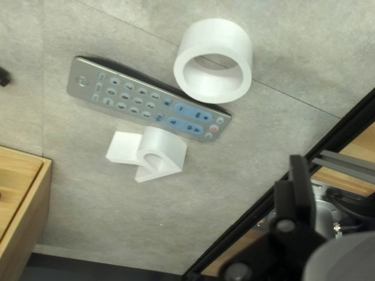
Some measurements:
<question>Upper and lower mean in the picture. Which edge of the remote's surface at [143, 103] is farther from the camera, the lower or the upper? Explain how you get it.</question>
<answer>Normal (right, down, forward): (-0.07, 0.74, -0.67)
Result: The lower edge</answer>
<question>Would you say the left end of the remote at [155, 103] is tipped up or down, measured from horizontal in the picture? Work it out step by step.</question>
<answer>Ends: left [70, 67]; right [225, 133]
Result: Up</answer>
